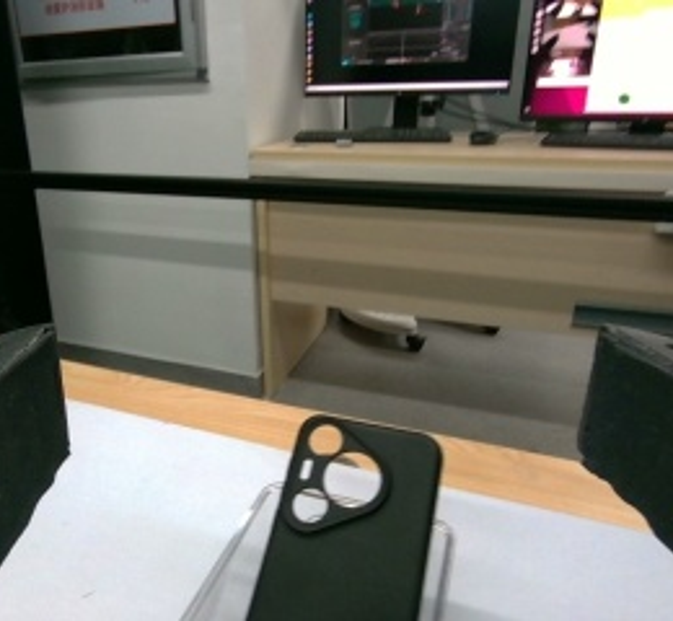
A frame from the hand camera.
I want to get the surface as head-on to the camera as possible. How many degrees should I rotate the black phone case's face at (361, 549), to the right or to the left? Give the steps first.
Normal (right, down, forward): (-0.15, -0.56, -0.81)
Result: turn it right by 6°
